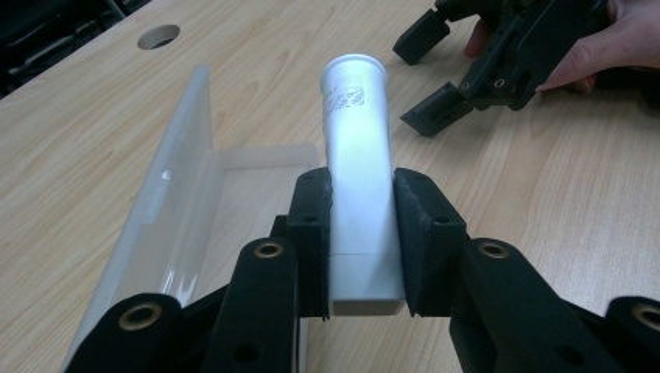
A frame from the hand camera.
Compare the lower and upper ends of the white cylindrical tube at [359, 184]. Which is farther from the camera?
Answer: the upper end
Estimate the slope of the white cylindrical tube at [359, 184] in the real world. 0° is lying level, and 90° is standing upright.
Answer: 7°
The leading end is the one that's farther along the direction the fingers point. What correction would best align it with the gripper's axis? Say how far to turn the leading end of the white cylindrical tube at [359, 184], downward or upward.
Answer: turn it 45° downward
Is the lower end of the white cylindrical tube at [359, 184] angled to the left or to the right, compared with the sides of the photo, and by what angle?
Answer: 3° to the right
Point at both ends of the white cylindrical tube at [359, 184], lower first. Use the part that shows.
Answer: [366, 315] and [351, 54]
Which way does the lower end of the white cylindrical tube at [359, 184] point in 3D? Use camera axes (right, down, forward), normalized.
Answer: x=0.01, y=0.88, z=-0.47
